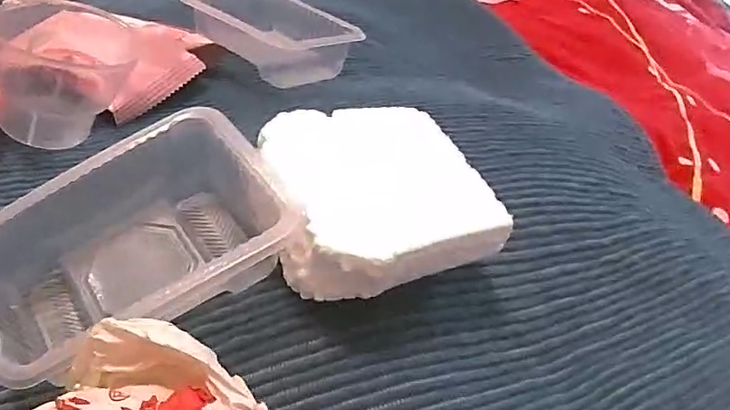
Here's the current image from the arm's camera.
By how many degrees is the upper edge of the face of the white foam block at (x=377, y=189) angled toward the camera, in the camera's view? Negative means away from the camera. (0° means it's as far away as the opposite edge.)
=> -50
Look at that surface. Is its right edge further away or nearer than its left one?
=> further away
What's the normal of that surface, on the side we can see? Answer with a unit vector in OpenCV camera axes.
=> (0.18, -0.73, -0.66)
